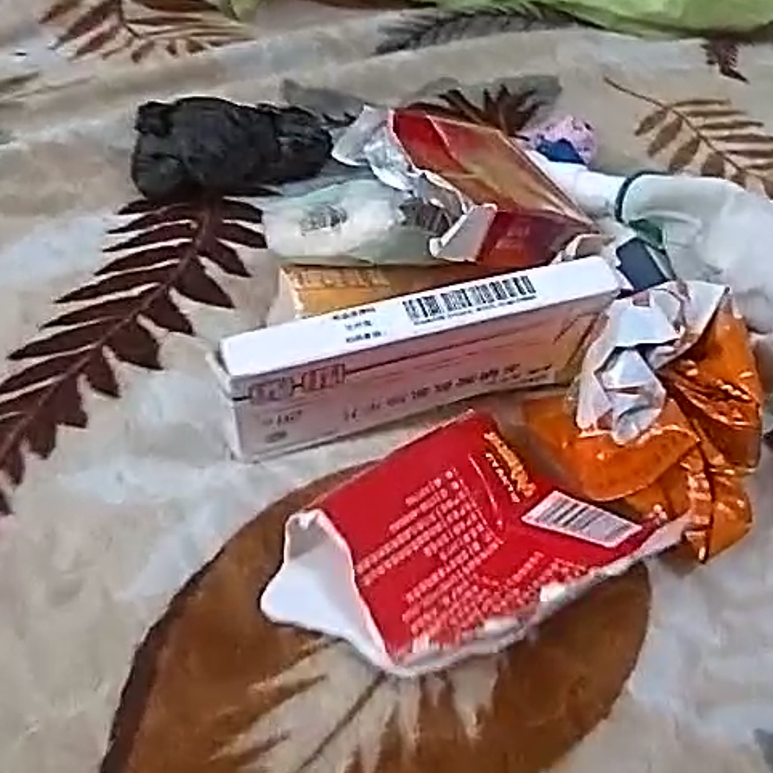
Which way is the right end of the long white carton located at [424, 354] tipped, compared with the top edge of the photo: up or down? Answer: up
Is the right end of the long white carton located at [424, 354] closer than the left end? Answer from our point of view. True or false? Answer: false
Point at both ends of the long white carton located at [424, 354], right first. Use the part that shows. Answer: [626, 299] and [223, 412]
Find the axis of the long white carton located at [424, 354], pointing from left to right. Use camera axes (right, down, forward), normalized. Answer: (0.95, -0.27, 0.13)
